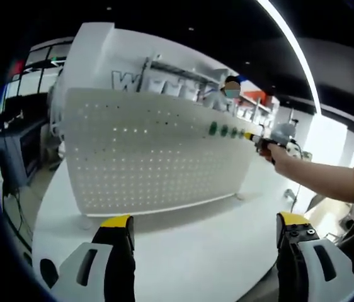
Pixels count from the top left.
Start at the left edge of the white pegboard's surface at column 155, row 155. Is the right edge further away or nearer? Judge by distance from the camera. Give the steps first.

Normal (right, down, forward): (0.39, 0.37, -0.84)
Result: further away

